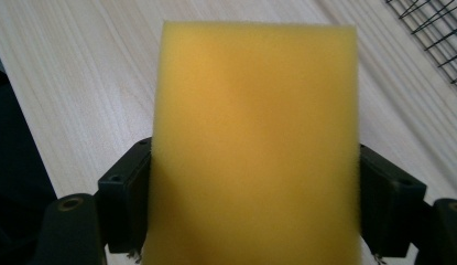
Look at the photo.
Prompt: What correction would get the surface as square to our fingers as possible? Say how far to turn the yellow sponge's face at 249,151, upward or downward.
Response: turn it 20° down

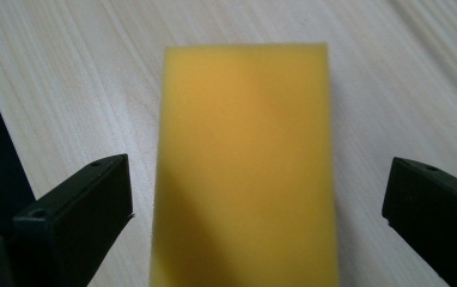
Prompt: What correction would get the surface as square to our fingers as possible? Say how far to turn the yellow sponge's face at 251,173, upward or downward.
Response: turn it 27° down

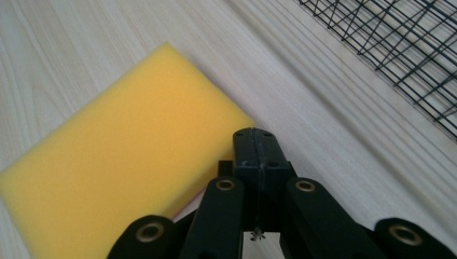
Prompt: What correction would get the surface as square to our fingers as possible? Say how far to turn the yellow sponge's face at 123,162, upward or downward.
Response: turn it 36° down

